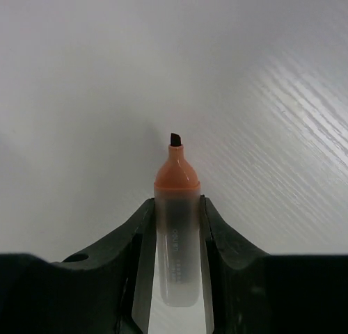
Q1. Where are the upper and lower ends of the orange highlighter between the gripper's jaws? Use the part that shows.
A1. (176,133) and (180,306)

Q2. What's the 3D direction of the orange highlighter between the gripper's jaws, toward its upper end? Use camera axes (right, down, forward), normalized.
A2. (-0.02, -0.94, -0.35)

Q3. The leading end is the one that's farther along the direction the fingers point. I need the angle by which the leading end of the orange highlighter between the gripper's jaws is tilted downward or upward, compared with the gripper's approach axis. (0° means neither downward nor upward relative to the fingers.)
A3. 61° upward

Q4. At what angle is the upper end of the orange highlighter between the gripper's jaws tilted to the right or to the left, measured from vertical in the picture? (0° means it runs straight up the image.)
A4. 1° to the left

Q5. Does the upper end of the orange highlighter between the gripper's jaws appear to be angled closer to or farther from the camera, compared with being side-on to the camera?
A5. closer to the camera

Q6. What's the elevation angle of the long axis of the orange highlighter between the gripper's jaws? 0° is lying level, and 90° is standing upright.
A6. 10°

